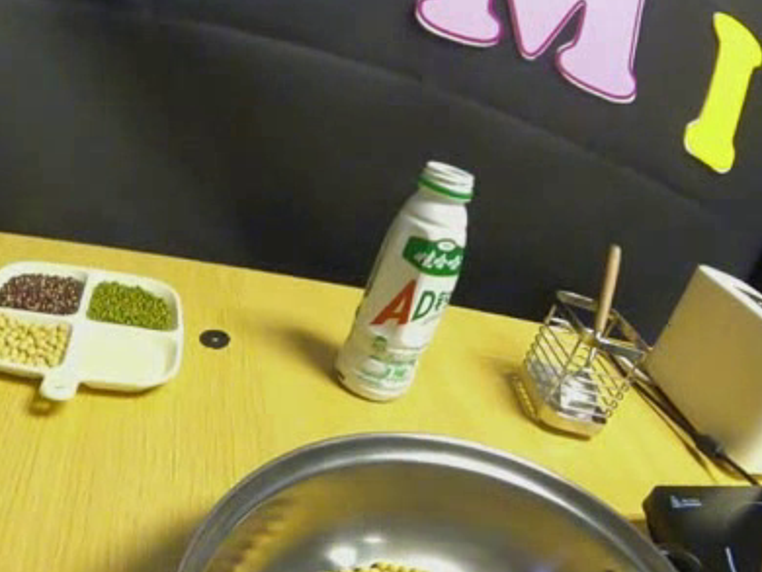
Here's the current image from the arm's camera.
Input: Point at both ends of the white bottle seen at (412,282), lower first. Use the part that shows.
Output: (364,397) and (451,166)
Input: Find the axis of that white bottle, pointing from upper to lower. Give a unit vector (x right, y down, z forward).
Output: (-0.31, 0.91, 0.27)
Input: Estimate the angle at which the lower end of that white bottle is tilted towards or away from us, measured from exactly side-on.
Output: Away from us by 15°.
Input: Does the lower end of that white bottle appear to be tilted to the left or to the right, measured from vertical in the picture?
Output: To the left.
